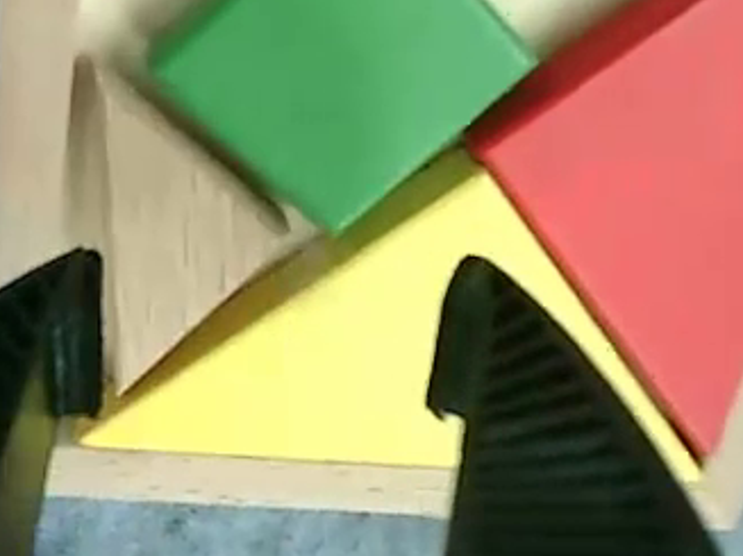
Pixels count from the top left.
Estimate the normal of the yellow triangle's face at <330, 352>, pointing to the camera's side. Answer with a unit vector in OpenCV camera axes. (0.25, 0.55, -0.80)
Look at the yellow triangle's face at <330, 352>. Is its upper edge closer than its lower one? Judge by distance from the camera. Yes.
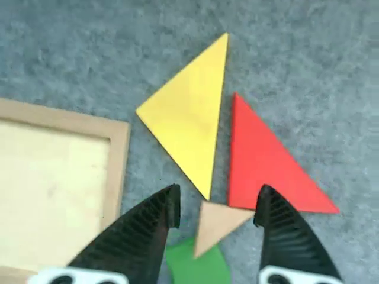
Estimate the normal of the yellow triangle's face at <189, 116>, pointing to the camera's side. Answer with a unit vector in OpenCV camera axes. (-0.04, 0.15, -0.99)
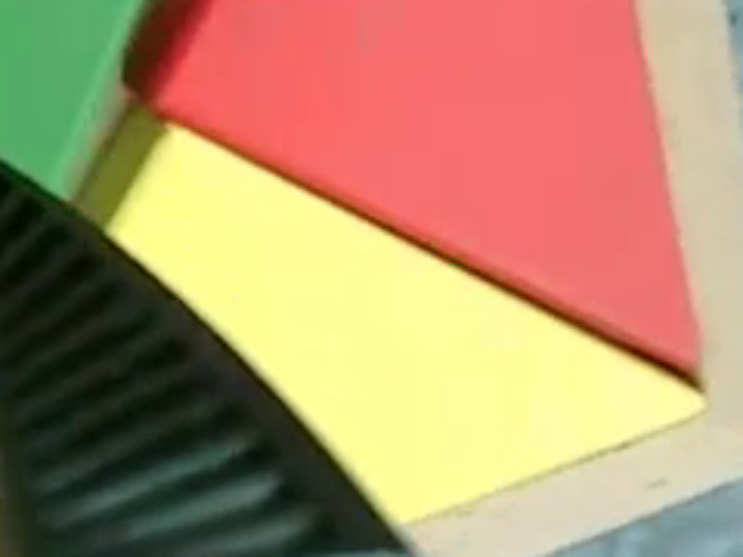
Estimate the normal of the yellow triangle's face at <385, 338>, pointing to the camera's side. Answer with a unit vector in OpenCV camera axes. (0.45, 0.42, -0.79)
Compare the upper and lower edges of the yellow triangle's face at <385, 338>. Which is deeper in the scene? The lower edge.
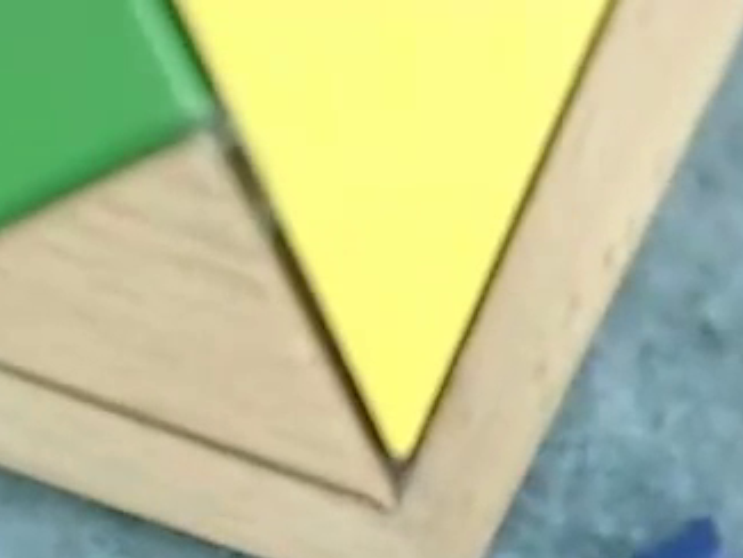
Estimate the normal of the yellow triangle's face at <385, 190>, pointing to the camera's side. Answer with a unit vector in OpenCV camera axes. (-0.04, 0.25, -0.97)
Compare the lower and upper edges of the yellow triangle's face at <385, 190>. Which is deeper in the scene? The lower edge.
